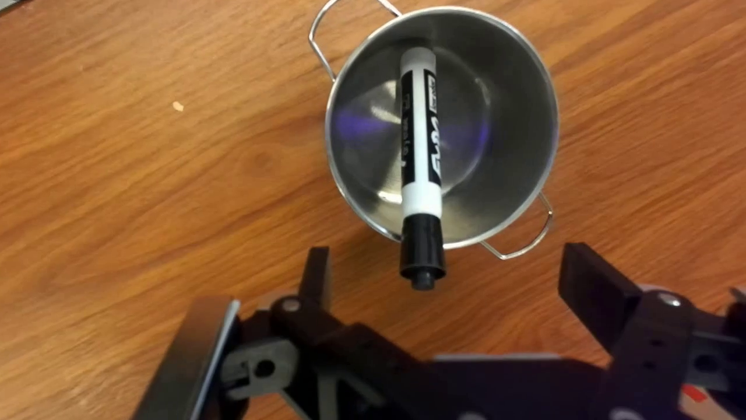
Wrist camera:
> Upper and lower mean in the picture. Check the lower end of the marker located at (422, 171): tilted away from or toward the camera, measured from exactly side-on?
toward
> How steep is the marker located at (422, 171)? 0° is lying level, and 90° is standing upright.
43 degrees
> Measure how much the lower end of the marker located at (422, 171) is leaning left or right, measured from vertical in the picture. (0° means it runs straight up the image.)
right by 1 degree
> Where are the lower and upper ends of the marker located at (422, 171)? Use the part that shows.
(423, 289) and (421, 46)
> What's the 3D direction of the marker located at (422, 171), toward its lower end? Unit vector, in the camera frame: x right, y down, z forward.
(-0.05, 0.86, -0.50)
